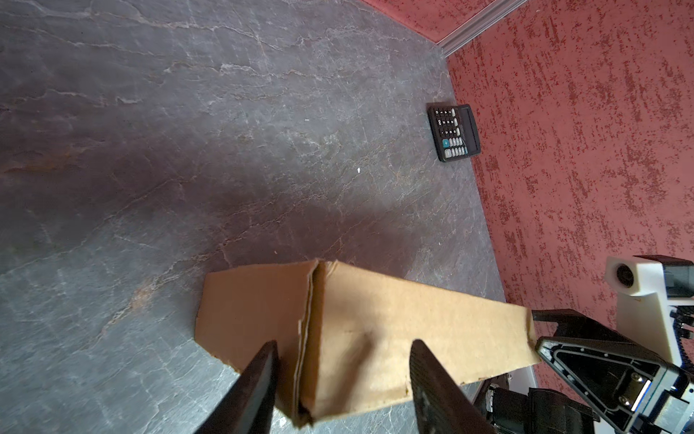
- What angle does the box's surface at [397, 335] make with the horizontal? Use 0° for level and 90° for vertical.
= 1°
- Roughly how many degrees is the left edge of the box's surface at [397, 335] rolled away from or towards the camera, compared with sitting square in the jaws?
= towards the camera by 41°
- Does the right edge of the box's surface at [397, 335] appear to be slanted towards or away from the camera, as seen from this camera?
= away from the camera
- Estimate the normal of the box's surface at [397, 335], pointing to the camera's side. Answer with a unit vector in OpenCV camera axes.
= x=0.67, y=-0.18, z=-0.72
